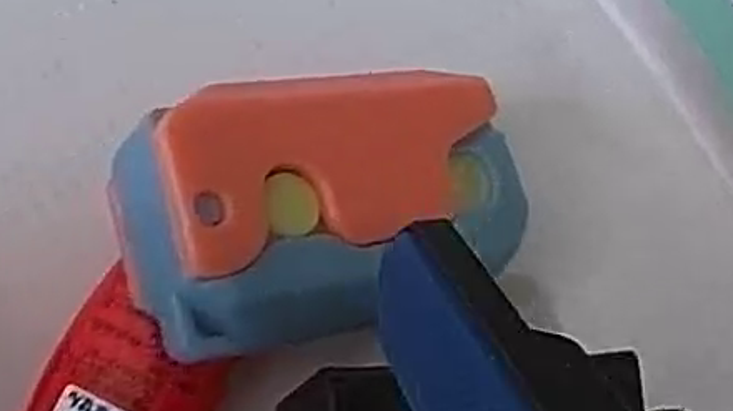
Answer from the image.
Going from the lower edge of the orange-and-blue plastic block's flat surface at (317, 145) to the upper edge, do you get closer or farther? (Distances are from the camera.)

farther

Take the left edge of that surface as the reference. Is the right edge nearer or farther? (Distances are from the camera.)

farther

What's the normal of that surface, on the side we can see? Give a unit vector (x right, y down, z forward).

[0.56, -0.31, -0.77]

